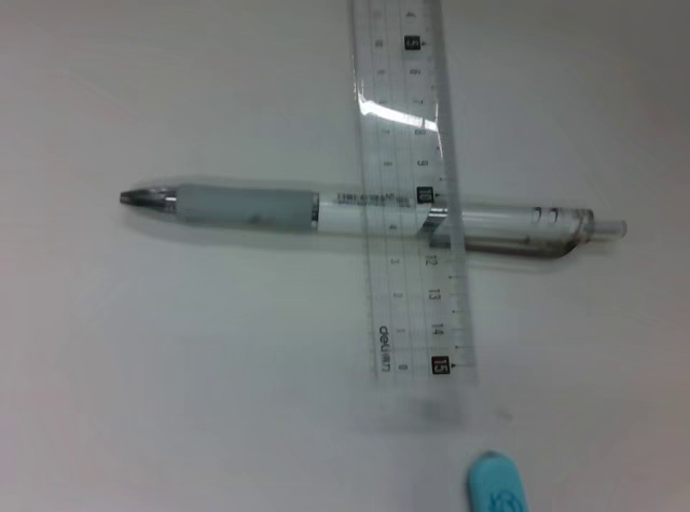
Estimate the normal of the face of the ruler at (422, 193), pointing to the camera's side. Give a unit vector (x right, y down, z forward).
[0.10, -0.27, -0.96]
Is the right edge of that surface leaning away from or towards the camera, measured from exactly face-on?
Away.
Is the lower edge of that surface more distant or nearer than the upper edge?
Nearer.
